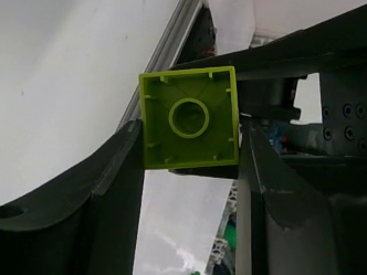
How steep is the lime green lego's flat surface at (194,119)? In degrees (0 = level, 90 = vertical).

77 degrees

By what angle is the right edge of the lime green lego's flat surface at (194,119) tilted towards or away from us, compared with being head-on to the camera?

6 degrees towards us

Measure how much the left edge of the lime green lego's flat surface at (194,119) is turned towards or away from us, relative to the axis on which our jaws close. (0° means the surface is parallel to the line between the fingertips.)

5 degrees away from us

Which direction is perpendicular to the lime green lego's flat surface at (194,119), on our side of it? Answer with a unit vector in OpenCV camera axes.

x=-0.12, y=0.01, z=-0.99

